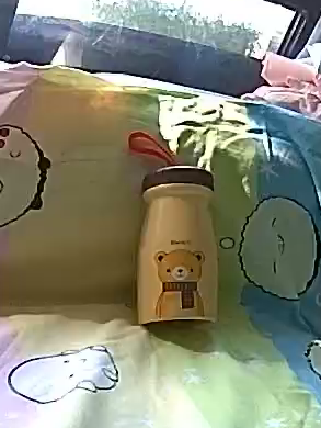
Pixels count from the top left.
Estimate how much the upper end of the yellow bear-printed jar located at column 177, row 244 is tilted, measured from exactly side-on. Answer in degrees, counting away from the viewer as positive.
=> 19
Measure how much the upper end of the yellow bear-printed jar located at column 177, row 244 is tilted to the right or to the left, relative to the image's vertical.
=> 0 degrees
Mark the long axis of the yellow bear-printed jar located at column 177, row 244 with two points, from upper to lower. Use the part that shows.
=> column 178, row 166 and column 177, row 323
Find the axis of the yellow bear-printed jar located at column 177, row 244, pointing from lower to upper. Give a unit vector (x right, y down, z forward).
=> (-0.01, -0.93, 0.37)
